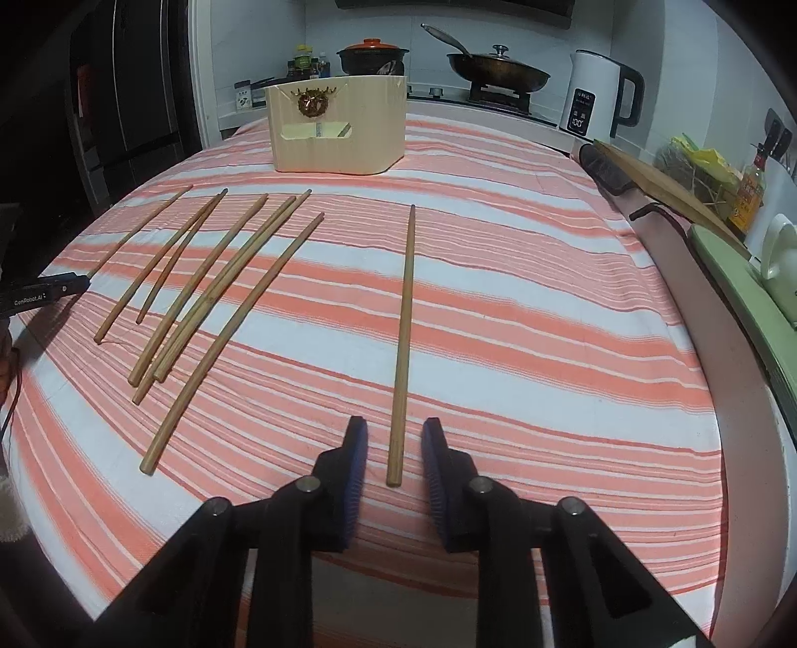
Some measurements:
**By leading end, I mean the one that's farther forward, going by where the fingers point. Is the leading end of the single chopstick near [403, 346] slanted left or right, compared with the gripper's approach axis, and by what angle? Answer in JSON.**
{"direction": "right", "degrees": 5}

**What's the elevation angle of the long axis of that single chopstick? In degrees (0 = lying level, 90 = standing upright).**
1°

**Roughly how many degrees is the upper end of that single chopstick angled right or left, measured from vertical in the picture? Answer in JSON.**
{"direction": "right", "degrees": 4}

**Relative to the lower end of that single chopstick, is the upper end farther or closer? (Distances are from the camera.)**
farther

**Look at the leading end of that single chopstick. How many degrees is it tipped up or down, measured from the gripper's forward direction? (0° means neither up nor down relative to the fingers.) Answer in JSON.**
{"direction": "up", "degrees": 35}

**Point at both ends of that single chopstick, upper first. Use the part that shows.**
[412, 205] and [393, 487]

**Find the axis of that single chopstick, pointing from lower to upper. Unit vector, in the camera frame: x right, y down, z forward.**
(0.06, -0.72, 0.69)

